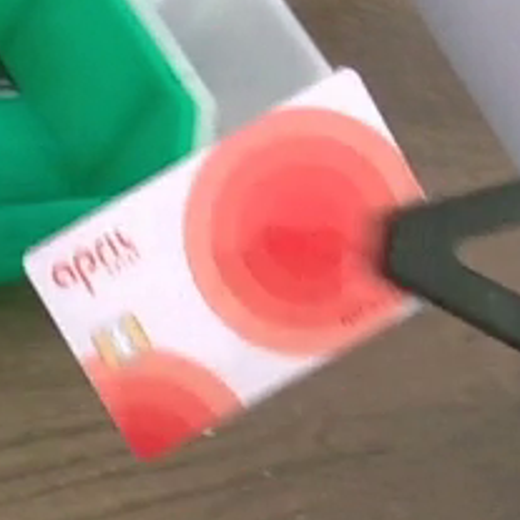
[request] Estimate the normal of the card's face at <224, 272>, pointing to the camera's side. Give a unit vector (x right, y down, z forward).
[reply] x=-0.06, y=-0.05, z=-1.00
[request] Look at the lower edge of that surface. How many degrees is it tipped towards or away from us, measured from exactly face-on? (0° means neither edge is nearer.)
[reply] 2 deg towards
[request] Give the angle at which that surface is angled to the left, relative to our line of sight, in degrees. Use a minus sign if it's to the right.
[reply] 5
